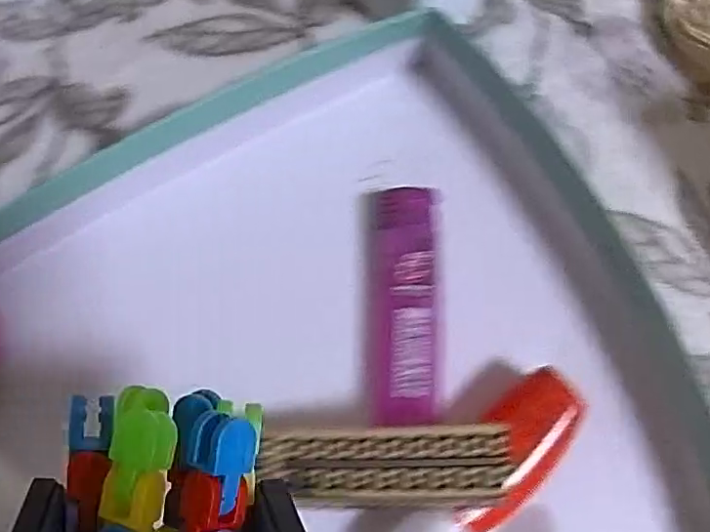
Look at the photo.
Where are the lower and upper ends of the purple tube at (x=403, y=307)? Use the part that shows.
(x=396, y=427) and (x=404, y=187)
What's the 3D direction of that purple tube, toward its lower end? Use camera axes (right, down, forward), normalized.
(-0.04, 0.94, -0.33)
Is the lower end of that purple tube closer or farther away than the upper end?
Closer
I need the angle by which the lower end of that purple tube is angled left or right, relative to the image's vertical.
Left by 2°
